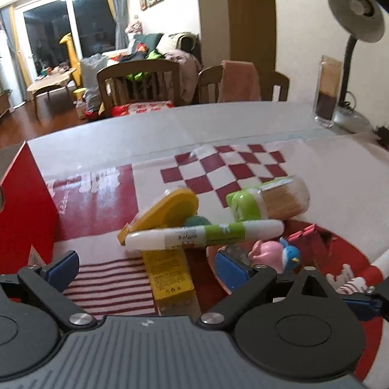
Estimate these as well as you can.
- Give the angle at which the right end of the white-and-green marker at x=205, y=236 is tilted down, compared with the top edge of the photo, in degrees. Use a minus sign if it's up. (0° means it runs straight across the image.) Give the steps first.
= Ends: right x=284, y=226; left x=124, y=242
Result: -5
